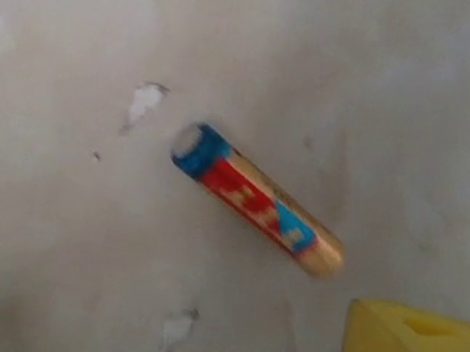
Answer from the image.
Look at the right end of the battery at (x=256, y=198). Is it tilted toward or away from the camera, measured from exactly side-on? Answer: away
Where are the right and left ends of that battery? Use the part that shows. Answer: (x=338, y=269) and (x=180, y=133)
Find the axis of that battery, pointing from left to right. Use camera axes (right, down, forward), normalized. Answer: [0.68, 0.59, 0.43]
